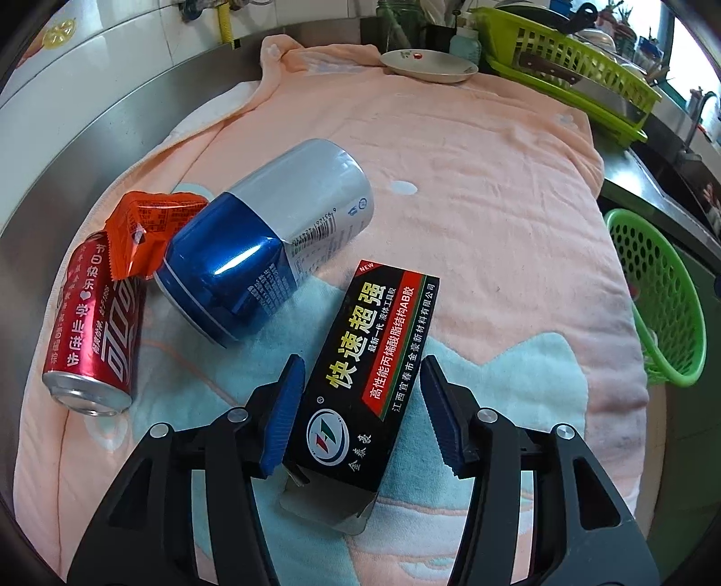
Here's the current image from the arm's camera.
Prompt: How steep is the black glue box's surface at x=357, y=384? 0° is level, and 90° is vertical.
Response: 1 deg

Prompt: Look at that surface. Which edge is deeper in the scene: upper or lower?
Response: the upper edge

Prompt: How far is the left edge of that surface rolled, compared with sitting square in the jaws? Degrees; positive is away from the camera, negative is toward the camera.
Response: 2

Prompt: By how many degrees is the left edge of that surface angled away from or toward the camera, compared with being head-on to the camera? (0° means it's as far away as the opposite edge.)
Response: 2 deg away from the camera

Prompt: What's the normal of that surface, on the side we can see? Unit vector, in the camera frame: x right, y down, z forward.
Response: [-0.02, -0.51, -0.86]

